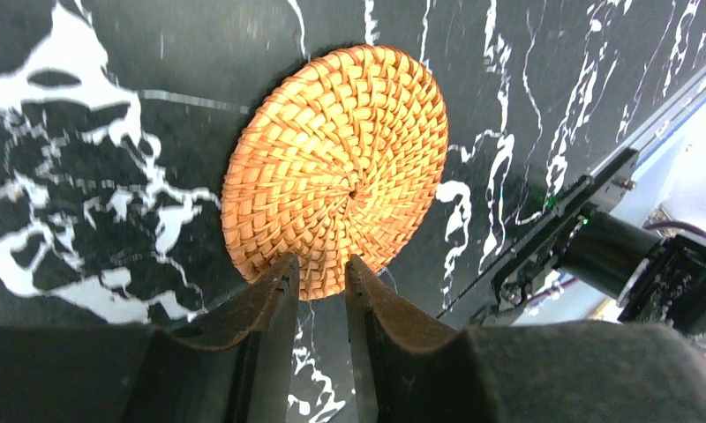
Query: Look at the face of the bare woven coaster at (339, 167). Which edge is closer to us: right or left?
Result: left
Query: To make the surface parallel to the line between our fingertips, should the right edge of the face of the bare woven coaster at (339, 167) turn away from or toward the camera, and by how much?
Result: turn it toward the camera by 32 deg
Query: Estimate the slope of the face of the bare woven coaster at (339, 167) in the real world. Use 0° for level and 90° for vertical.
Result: 3 deg
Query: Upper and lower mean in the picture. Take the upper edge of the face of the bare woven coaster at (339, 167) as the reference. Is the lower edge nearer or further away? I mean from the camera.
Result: further away
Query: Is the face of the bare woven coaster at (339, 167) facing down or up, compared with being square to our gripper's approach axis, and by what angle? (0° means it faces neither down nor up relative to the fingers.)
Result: up by 18 deg
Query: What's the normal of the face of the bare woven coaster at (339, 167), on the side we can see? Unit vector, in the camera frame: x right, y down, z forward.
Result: (0.58, 0.44, -0.68)
